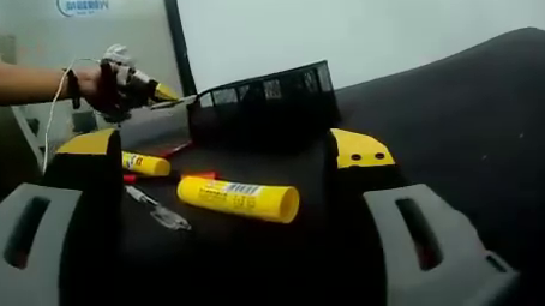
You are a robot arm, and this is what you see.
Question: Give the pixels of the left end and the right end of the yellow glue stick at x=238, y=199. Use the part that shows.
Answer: x=177, y=187 and x=299, y=204

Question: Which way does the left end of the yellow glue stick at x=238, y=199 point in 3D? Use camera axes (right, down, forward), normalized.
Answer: (-0.84, 0.03, 0.54)

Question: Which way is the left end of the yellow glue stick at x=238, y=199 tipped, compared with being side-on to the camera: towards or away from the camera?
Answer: Away

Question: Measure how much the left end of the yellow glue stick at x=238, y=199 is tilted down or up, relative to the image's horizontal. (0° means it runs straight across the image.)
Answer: Up by 8°

